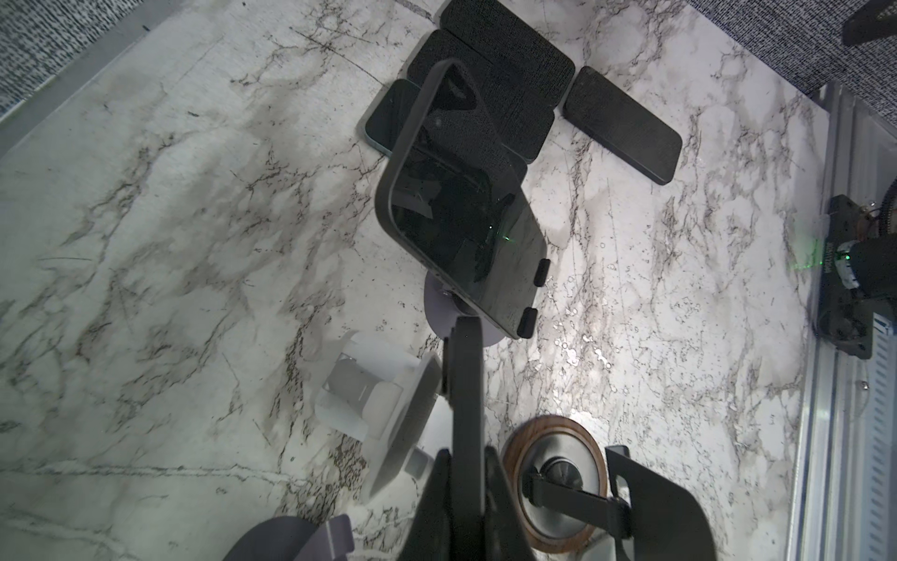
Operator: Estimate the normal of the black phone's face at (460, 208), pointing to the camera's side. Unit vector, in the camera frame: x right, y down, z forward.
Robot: x=0.79, y=0.16, z=-0.59
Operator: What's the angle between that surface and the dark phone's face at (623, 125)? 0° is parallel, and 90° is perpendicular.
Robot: 46°
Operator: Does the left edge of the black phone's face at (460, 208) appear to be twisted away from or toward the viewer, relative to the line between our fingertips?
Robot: toward
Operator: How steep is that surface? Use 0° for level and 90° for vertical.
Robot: 47°
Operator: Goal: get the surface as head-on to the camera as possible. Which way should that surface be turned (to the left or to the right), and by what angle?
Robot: turn it 54° left
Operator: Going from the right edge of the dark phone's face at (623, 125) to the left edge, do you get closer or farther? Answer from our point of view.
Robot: closer
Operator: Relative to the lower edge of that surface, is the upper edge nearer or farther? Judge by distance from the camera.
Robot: farther
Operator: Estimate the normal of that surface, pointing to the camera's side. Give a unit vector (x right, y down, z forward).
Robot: x=0.20, y=-0.22, z=-0.95
